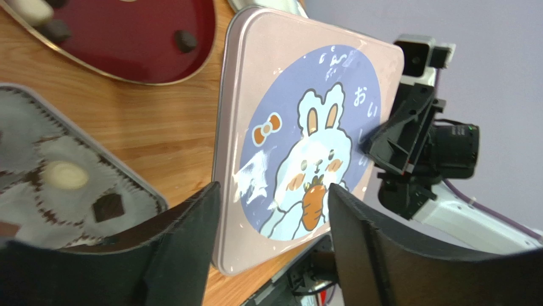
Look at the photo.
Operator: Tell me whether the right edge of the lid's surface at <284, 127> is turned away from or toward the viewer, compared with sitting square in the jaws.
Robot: away
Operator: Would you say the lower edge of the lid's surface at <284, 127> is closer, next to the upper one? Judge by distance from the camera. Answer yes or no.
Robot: no
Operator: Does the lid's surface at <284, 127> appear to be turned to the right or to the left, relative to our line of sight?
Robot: right
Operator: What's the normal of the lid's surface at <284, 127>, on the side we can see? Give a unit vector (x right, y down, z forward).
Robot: (0.66, 0.32, -0.68)
